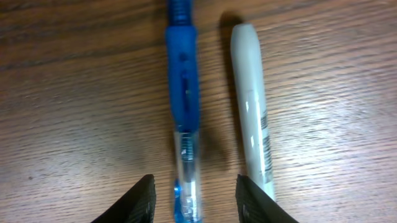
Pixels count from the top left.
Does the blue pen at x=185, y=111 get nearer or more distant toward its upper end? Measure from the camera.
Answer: Nearer
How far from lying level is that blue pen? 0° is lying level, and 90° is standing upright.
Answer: 2 degrees
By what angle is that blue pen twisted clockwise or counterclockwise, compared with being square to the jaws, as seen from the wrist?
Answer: 2 degrees CCW
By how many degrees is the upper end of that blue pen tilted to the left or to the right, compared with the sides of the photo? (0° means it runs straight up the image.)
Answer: 3 degrees left
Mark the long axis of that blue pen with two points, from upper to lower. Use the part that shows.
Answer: x=180, y=0 and x=191, y=222
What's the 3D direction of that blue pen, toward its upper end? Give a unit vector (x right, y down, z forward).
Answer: (-0.02, -0.91, -0.42)
